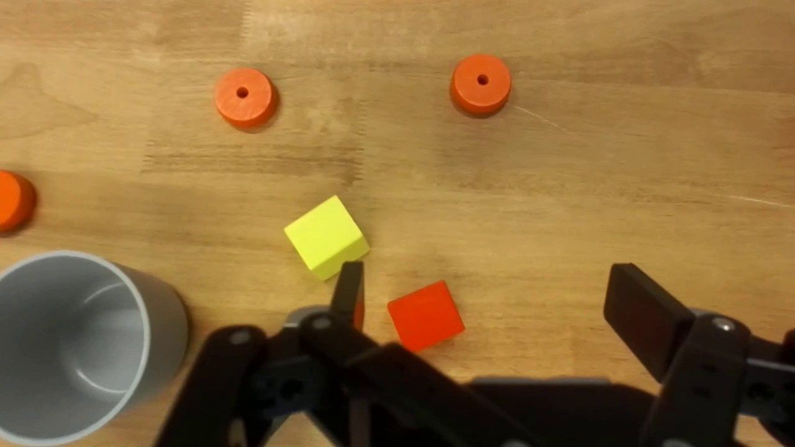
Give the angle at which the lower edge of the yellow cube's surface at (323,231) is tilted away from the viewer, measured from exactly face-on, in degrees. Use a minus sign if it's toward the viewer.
-11
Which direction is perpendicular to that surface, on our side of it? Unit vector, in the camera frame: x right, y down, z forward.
(-0.01, -0.20, -0.98)
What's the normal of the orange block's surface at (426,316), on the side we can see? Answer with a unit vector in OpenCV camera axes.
(-0.01, -0.15, -0.99)
